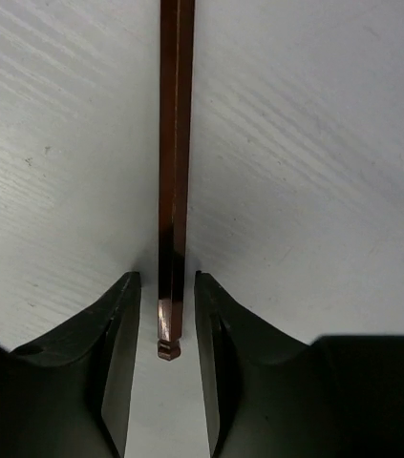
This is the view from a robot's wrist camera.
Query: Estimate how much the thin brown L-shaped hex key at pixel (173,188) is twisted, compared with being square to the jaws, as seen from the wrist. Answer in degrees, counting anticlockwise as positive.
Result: -2
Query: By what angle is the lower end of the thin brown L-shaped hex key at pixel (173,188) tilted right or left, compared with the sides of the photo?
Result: left by 1°
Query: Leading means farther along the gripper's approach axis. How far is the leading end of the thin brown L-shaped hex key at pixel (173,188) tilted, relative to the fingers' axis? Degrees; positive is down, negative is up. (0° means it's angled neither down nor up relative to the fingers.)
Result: -66
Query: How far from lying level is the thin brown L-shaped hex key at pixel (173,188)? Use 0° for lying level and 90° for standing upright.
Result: 1°
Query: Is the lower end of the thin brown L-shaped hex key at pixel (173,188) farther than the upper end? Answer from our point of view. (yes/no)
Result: yes
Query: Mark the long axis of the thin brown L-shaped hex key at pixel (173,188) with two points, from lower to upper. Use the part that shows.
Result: (169,360) and (177,0)
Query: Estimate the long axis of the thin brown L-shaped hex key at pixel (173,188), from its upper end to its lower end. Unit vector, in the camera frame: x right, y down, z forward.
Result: [-0.05, 0.90, 0.42]
